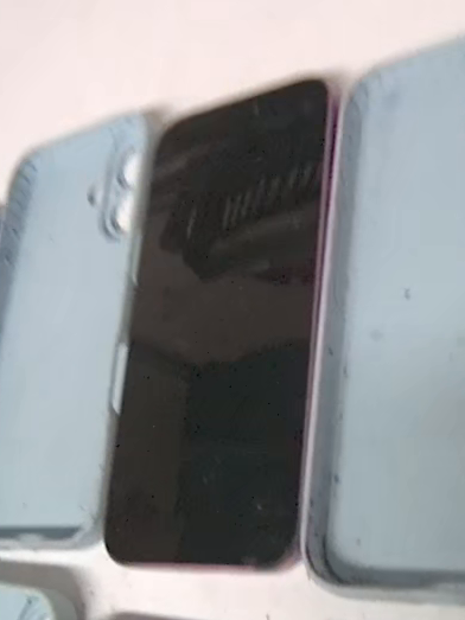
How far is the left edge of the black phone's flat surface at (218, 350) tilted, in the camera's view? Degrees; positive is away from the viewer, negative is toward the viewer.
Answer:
37
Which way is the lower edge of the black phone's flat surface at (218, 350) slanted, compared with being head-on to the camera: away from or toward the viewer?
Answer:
Toward the viewer.
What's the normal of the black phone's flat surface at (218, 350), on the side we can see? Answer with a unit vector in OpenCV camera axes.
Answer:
(-0.55, -0.38, -0.74)
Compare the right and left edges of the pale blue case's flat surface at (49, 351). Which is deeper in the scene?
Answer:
The left edge.
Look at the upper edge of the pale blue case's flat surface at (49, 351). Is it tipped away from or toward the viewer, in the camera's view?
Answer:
Away from the viewer.
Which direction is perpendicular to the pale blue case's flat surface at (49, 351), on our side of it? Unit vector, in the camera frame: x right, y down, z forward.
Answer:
(-0.55, -0.39, -0.74)
